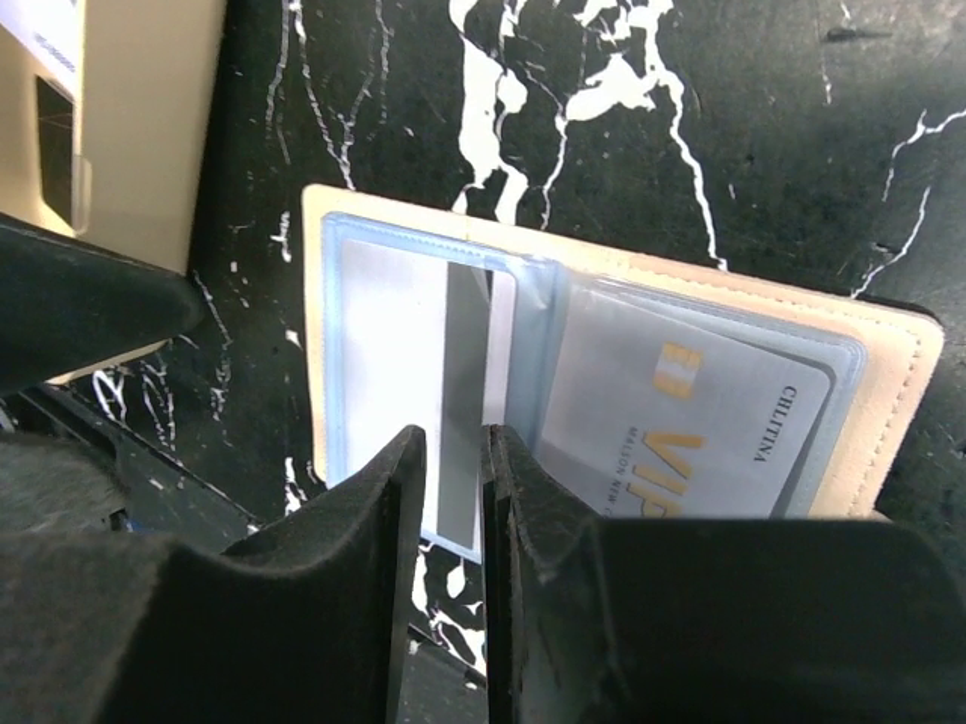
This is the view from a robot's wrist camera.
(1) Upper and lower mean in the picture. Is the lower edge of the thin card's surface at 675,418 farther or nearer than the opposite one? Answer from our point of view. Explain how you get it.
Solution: Normal (right, down, forward): [-0.56, 0.24, -0.80]
Result: Farther
